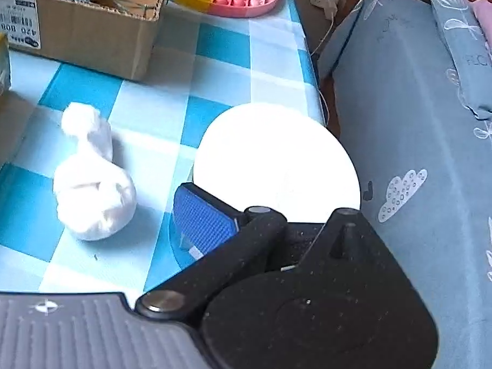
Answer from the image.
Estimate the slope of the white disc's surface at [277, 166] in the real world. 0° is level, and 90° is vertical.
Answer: 1 deg
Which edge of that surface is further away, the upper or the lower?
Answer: upper
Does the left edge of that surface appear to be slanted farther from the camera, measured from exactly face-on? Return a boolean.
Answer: false
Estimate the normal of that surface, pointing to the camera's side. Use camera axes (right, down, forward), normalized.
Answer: [0.35, -0.53, -0.77]
